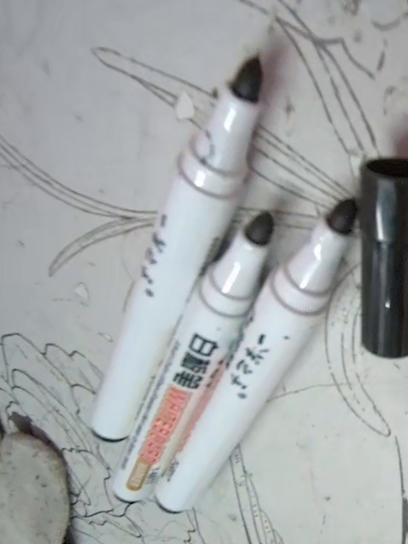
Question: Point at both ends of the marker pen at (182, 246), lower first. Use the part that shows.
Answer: (100, 437) and (261, 61)

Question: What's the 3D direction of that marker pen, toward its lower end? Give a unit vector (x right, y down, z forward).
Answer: x=-0.32, y=0.65, z=0.69

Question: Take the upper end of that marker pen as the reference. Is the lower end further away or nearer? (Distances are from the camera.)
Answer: further away

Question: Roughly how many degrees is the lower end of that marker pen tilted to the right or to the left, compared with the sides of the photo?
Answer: to the left by 23°

